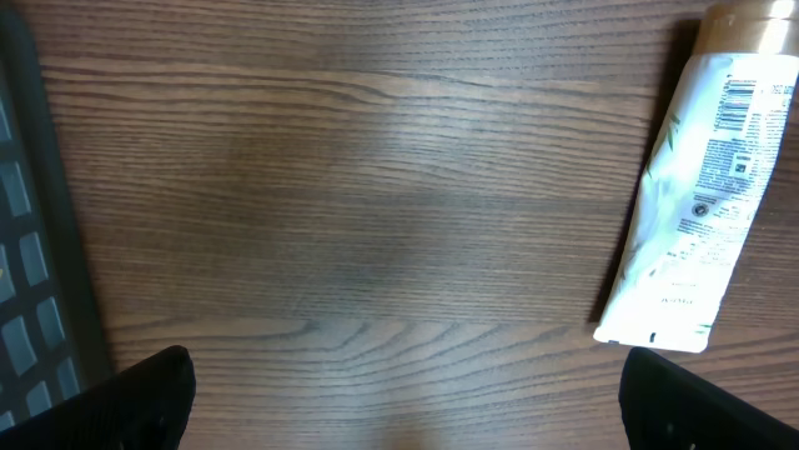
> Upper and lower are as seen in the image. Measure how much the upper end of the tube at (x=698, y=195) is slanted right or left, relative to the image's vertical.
right by 16 deg
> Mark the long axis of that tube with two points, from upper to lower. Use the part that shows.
(x=754, y=2) and (x=651, y=359)
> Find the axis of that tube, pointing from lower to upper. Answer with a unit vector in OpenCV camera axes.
[0.12, -0.97, -0.22]
